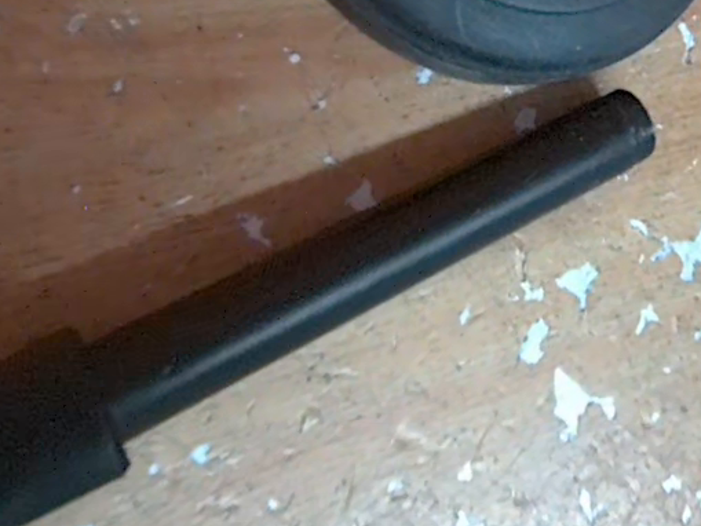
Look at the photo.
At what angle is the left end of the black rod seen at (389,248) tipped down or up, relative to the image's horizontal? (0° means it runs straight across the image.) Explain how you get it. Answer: Ends: left (94,399); right (649,116)
Result: down by 27 degrees
